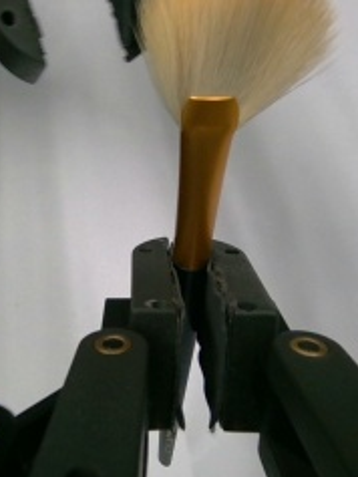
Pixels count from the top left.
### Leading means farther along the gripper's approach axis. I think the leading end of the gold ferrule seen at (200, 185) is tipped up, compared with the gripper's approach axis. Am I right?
No

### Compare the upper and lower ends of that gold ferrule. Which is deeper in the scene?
Lower

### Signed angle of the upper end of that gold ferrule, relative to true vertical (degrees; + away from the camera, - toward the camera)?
27

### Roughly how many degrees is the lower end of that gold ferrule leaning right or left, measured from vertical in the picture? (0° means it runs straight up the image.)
7° left

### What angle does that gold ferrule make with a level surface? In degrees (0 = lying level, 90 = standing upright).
63°

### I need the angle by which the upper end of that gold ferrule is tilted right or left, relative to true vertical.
5° right

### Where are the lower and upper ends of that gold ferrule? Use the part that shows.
(189, 270) and (212, 95)

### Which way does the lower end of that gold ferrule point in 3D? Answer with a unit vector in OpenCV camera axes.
x=-0.09, y=0.81, z=0.58

